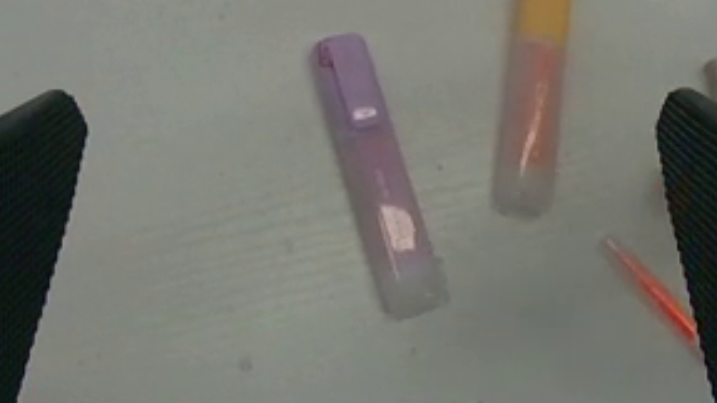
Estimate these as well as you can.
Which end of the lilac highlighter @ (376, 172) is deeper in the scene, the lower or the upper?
Upper
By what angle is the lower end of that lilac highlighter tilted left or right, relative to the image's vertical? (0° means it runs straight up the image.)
16° right
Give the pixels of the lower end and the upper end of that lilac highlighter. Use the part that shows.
(417, 314) and (336, 35)
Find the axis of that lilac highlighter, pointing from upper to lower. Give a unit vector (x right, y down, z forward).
x=0.28, y=0.95, z=-0.14
